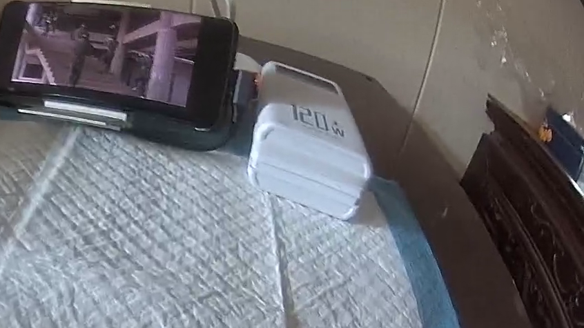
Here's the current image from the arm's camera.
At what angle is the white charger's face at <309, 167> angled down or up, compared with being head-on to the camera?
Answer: down by 23°
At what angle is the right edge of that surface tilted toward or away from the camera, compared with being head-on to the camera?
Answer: away by 3°
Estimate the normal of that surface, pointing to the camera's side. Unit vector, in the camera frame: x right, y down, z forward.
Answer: (0.01, 0.38, -0.92)
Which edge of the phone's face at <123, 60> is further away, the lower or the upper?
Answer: upper
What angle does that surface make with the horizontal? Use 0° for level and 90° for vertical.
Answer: 56°
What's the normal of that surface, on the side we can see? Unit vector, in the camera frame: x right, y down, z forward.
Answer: (0.12, -0.12, -0.99)
